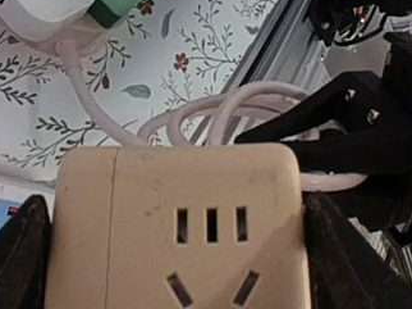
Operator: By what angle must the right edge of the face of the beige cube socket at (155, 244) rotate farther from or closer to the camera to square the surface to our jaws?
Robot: Turn it 2 deg farther from the camera
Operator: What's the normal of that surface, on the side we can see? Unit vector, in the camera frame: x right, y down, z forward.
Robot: x=0.03, y=-0.20, z=-0.98
